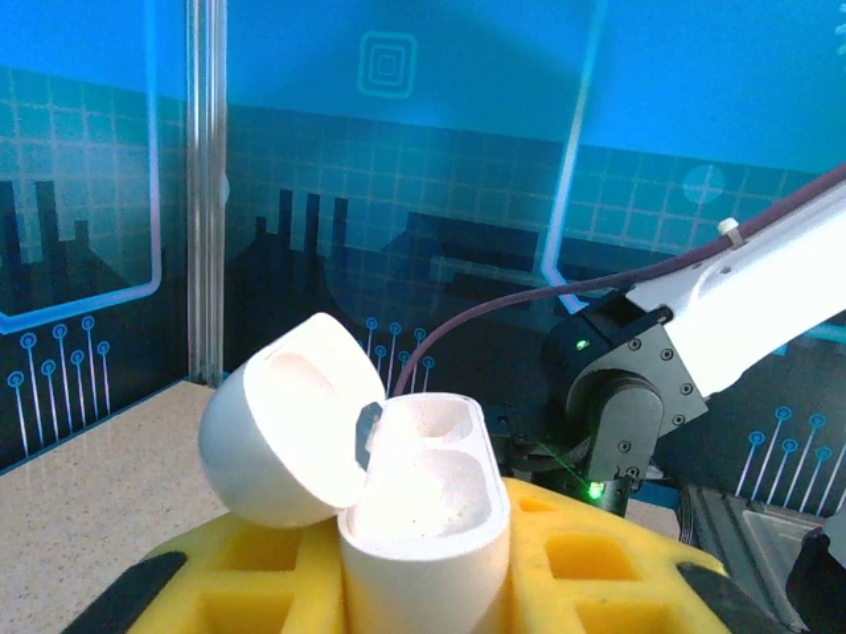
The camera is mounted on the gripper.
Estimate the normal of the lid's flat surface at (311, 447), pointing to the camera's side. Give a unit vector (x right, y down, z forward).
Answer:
(0.76, -0.64, -0.11)
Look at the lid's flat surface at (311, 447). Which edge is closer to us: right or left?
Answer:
Left.
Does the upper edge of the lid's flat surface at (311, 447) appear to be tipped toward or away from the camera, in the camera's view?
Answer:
Away.
